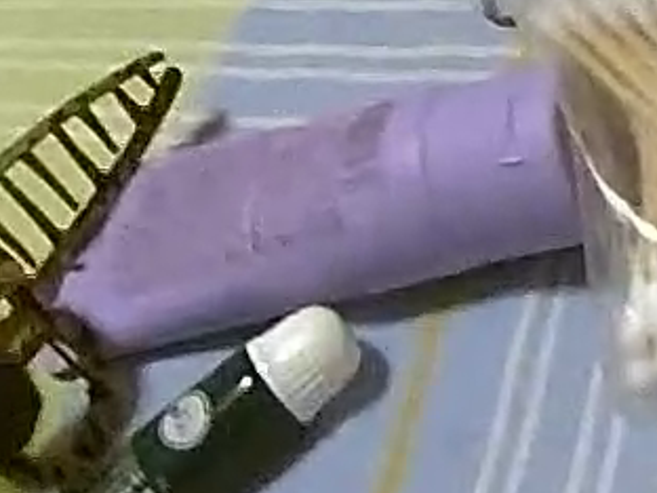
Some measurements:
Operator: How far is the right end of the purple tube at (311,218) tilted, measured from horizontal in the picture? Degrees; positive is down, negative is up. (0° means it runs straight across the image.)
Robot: -16
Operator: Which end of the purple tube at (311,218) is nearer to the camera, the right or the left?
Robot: Right.
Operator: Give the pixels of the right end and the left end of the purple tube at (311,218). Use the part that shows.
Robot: (571,145) and (54,294)
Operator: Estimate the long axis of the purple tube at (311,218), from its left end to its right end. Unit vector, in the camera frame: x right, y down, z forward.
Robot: x=0.79, y=-0.21, z=-0.57
